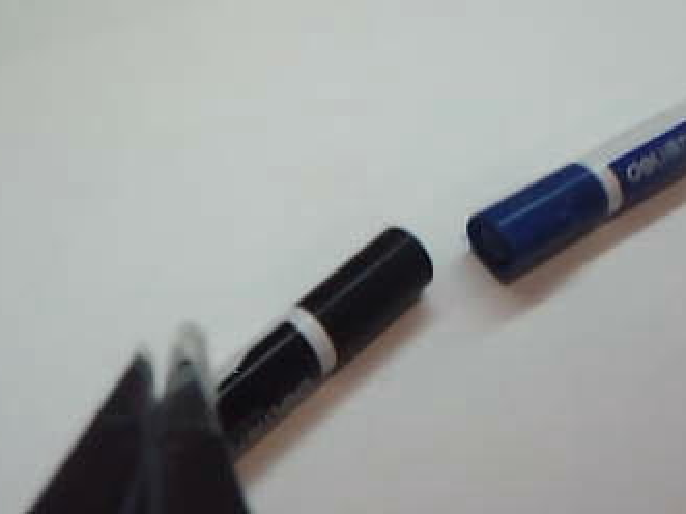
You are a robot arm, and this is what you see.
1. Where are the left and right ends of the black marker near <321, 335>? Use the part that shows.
<218, 431> and <419, 244>
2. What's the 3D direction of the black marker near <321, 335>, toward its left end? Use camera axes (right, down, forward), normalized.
[-0.67, 0.57, -0.47]
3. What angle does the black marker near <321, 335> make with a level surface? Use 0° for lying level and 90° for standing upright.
2°.
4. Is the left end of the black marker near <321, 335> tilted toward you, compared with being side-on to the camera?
Yes.
